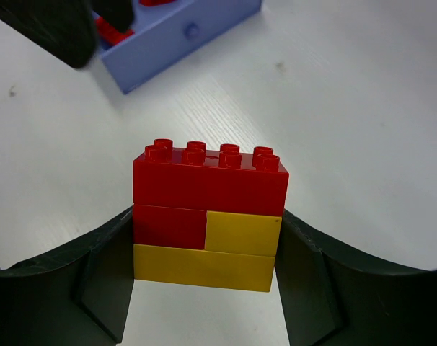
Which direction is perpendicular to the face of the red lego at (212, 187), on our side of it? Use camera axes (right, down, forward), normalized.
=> x=-0.01, y=0.27, z=-0.96
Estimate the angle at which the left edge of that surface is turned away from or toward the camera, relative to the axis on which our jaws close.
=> away from the camera by 2°
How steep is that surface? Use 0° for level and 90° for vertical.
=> 32°
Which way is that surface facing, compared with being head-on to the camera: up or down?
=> down
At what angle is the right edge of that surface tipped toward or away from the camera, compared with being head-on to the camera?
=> toward the camera by 2°
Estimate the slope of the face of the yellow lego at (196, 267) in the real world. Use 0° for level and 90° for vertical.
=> 32°
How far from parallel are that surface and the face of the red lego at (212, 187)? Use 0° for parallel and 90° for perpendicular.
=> 1°
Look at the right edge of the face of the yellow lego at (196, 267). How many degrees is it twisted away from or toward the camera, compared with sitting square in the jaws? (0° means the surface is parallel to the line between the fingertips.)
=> toward the camera by 1°
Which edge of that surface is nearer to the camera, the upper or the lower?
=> the upper edge
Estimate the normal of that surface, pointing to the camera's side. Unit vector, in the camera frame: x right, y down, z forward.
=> x=0.01, y=0.28, z=-0.96
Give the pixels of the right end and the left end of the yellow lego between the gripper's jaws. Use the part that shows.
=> (274, 275) and (131, 261)
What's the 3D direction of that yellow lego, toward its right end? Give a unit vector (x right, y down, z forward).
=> x=1.00, y=0.09, z=0.04
